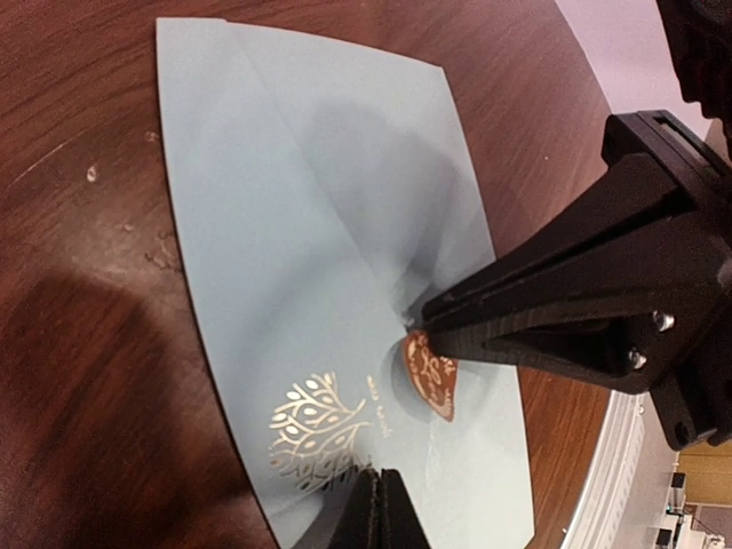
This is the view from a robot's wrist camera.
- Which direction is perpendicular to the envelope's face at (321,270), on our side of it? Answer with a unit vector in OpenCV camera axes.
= [0.62, -0.13, -0.78]
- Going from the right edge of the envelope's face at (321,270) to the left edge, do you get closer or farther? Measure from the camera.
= Closer
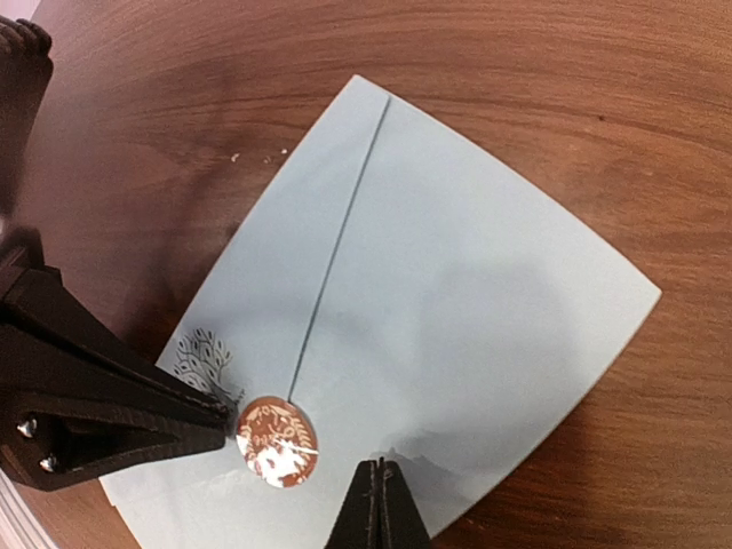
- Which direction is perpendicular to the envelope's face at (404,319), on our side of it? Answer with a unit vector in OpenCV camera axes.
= [-0.36, -0.11, -0.93]
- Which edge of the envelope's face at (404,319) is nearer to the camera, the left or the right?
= Right
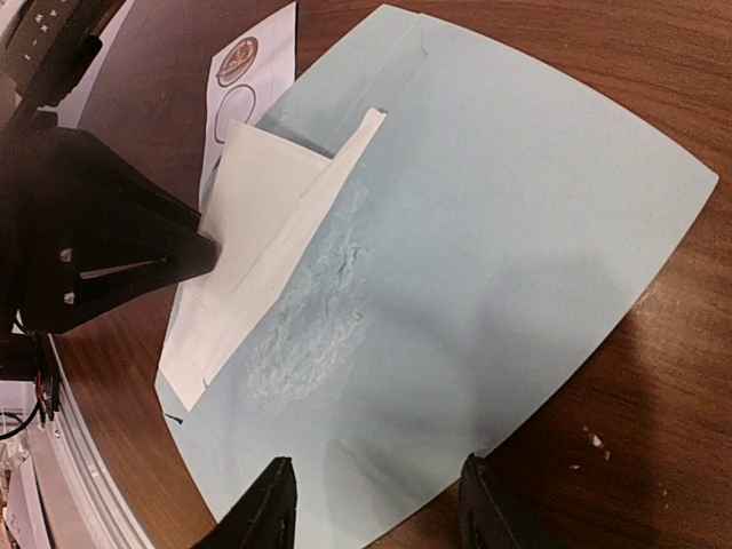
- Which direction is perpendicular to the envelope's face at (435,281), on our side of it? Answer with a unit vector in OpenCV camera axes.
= [-0.55, -0.13, -0.83]
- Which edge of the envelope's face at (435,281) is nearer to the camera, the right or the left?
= Right
